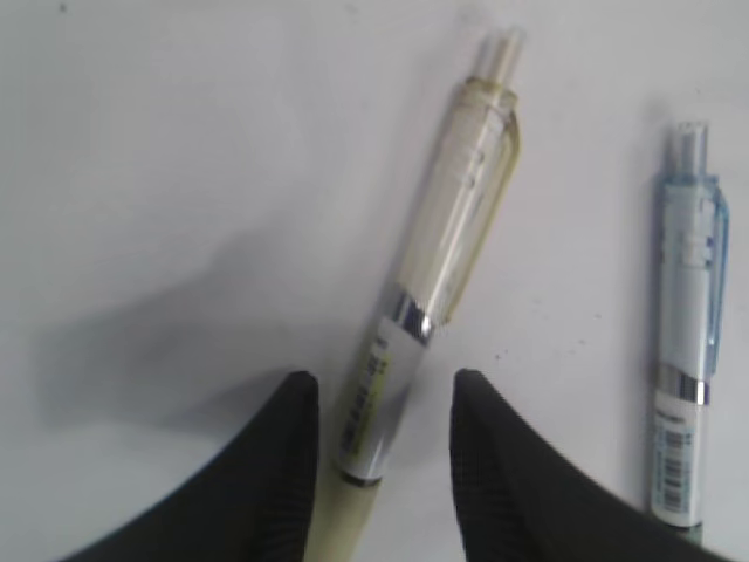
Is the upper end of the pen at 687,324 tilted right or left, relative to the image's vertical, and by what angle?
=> Right by 4 degrees
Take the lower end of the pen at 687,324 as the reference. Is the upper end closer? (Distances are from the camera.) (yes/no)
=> Yes
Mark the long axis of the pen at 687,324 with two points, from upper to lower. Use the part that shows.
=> 701,121 and 673,536
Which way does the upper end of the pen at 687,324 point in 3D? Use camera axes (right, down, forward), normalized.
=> (-0.06, -0.96, -0.26)
